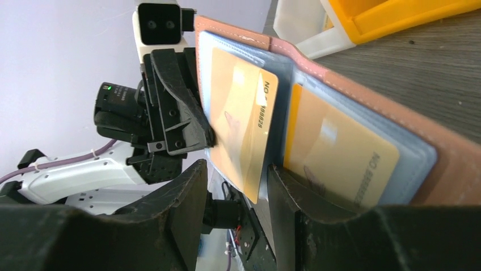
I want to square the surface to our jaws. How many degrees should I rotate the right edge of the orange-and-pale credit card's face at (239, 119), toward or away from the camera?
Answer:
Turn it away from the camera by 52°.
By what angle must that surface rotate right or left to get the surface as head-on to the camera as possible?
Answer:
Turn it right by 55°.
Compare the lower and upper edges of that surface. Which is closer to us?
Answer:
Upper.
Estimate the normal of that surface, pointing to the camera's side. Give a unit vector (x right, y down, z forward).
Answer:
(-0.79, 0.28, -0.54)
